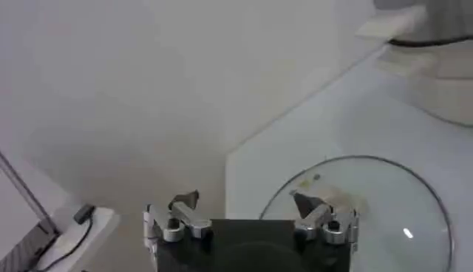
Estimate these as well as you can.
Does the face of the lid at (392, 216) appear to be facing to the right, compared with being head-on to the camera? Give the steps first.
Normal (right, down, forward): x=-0.61, y=-0.69, z=-0.39
Result: No
